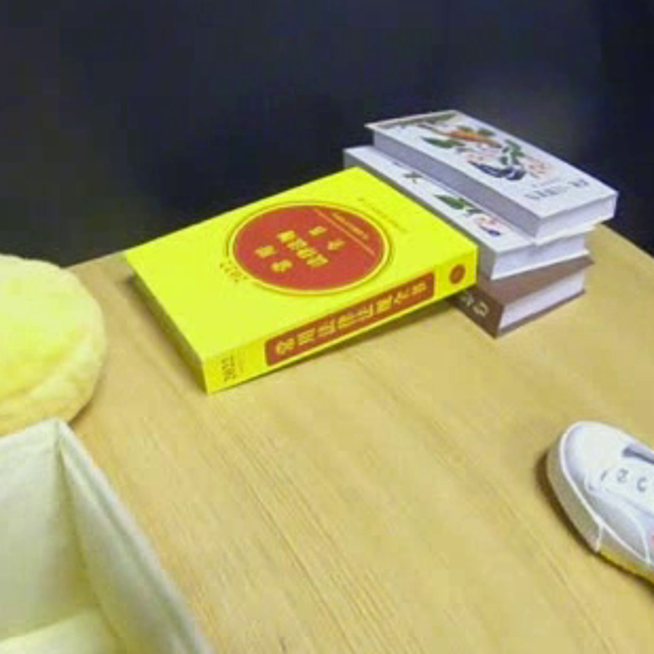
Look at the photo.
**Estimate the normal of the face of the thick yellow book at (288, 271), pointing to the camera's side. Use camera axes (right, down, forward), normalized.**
(-0.01, -0.73, -0.68)

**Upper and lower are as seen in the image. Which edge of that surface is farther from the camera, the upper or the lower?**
upper

